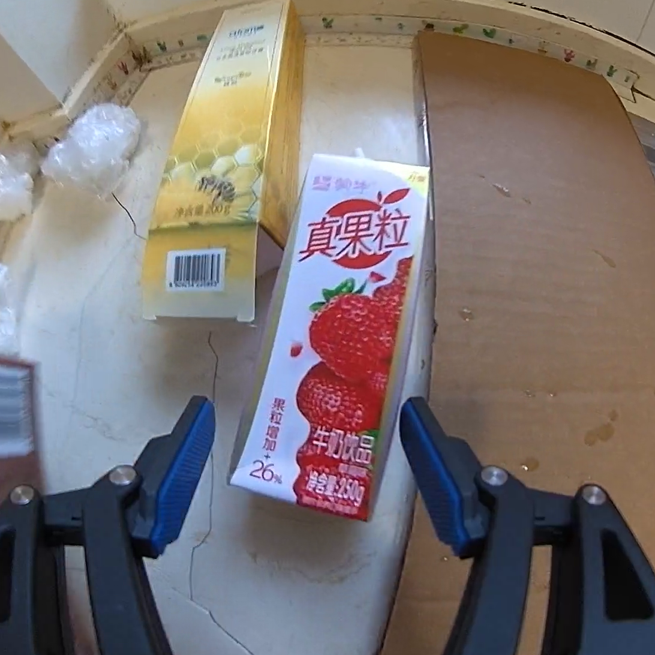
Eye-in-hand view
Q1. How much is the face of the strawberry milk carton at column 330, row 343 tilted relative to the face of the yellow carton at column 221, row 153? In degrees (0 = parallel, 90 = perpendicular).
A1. 1°.

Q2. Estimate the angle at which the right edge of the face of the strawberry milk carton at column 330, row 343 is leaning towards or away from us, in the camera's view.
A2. Towards us by 6°.

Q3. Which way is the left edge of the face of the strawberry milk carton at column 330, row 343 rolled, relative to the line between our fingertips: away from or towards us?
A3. Away from us.

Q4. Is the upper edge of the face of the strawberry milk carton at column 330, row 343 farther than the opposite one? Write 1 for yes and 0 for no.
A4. 1

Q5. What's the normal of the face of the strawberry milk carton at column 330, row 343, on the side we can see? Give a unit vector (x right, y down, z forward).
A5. (-0.11, -0.22, -0.97)

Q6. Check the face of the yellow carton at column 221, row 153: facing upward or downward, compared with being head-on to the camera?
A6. Upward.

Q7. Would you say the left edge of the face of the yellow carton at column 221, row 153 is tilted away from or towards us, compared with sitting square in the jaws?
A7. Away from us.

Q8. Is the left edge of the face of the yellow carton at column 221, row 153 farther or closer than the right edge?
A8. Farther.

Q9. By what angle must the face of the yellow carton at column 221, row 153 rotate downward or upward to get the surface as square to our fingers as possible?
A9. Turn it downward by 30°.

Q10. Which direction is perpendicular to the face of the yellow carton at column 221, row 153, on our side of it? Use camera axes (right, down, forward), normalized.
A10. (-0.13, -0.21, -0.97)

